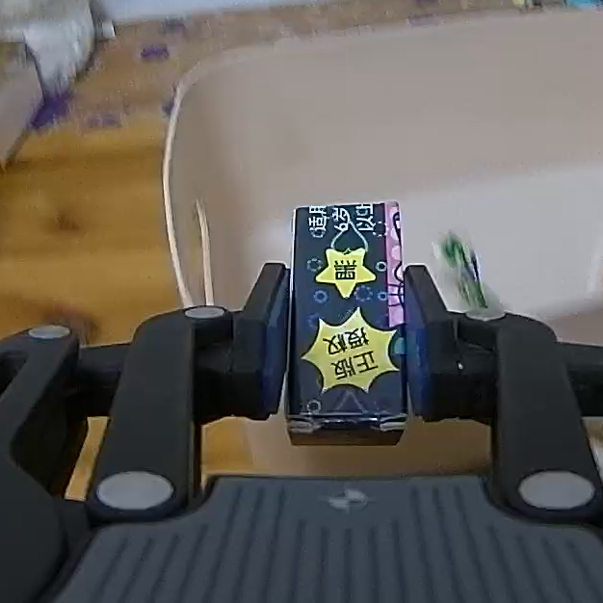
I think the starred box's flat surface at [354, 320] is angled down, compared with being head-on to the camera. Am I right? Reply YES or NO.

NO

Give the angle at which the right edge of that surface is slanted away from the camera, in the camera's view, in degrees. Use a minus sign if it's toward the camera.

-1

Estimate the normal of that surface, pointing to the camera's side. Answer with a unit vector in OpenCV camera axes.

(-0.06, -0.59, -0.80)

